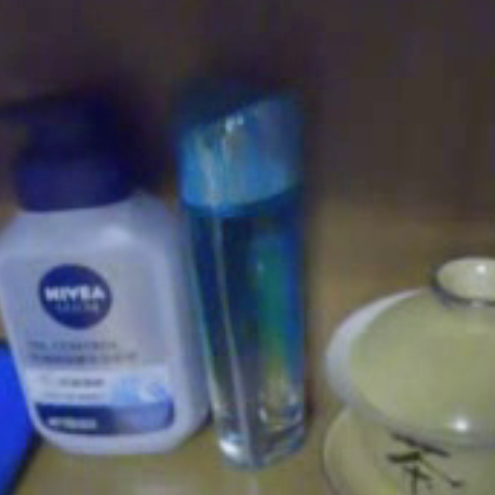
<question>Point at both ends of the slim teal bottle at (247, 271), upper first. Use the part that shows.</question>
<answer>(235, 78) and (268, 466)</answer>
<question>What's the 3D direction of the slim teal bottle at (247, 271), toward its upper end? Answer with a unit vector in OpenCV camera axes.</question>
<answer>(-0.08, -0.88, -0.47)</answer>
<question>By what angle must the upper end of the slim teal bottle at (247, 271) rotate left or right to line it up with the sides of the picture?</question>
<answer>turn it 5 degrees right</answer>
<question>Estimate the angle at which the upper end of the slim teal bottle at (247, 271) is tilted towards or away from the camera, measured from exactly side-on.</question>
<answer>31 degrees towards</answer>
